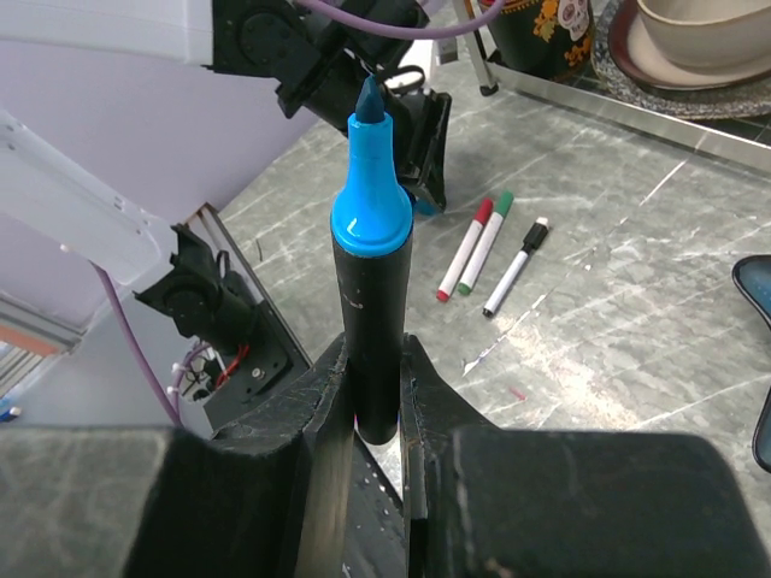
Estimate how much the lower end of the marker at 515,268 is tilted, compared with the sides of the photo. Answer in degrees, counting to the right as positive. -33
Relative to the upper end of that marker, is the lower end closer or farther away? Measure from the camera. Closer.
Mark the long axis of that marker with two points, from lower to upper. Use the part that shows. 484,316 and 546,219
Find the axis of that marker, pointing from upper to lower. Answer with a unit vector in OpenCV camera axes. [-0.56, 0.81, -0.15]
